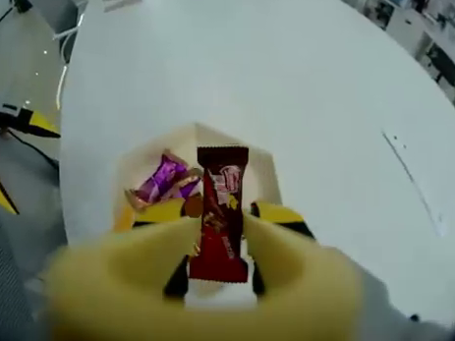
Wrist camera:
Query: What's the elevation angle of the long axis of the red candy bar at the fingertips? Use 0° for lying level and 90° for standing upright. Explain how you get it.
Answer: Ends: upper column 225, row 145; lower column 217, row 282
Axis, lower to upper (right, down, forward): (0.05, -0.96, 0.27)
Up: (0.08, -0.37, -0.92)
Result: 6 degrees
